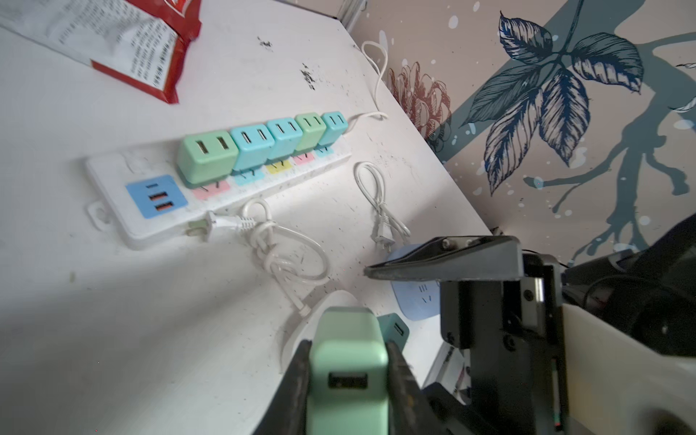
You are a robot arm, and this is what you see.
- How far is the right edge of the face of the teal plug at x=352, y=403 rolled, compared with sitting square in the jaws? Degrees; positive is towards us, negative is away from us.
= 1
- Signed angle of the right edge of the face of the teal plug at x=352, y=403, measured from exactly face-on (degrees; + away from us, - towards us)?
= 1
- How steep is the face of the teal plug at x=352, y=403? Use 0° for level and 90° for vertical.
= 43 degrees
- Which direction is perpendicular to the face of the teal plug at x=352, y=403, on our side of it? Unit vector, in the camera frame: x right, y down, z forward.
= (0.00, -0.06, -1.00)
